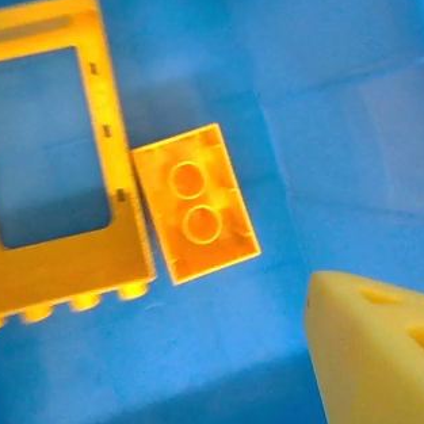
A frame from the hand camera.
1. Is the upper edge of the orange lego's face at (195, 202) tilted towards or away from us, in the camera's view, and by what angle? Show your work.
Normal (right, down, forward): [0.09, 0.15, -0.99]
Result: 7° towards
